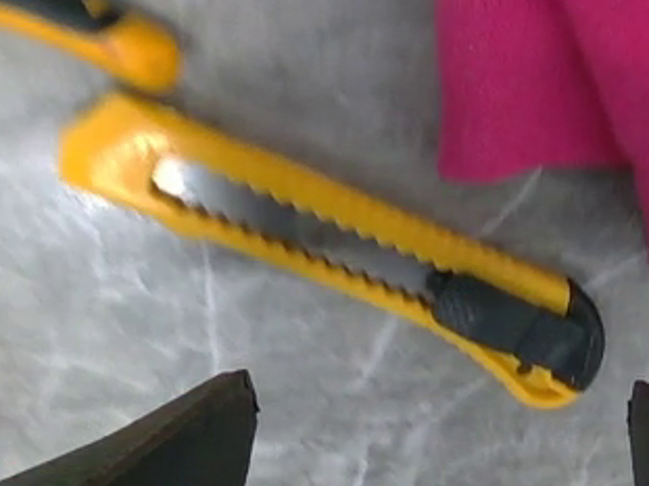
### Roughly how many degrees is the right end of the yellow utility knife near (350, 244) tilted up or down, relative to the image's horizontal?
Down by 23°.

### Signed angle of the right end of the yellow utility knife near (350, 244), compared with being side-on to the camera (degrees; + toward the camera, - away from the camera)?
-8

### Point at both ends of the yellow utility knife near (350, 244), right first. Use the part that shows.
(605, 352) and (69, 124)

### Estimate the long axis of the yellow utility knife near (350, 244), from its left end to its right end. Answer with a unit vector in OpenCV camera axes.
(0.92, 0.39, 0.10)

